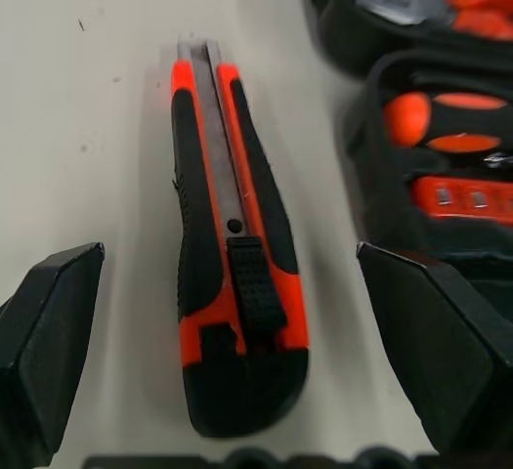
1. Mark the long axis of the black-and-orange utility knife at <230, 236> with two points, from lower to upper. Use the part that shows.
<261, 433> and <198, 40>
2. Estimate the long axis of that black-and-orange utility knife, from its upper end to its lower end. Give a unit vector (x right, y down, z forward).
[0.17, 0.86, -0.48]
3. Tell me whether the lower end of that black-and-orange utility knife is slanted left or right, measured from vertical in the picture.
Right
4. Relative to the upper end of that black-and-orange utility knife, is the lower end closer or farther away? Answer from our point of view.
Closer
